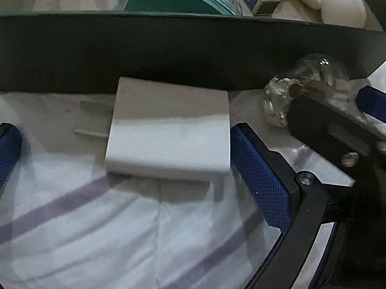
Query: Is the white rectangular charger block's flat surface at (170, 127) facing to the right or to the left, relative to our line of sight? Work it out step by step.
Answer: Normal (right, down, forward): (0.29, -0.24, -0.93)
Result: To the right
